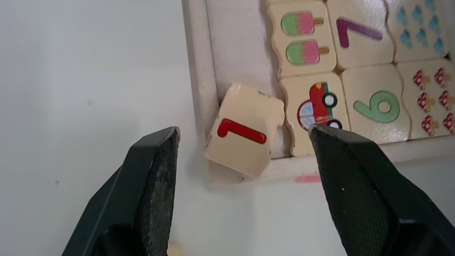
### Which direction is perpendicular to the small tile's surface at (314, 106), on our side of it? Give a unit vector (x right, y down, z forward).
[0.06, -0.03, -1.00]

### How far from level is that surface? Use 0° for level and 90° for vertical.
0 deg.

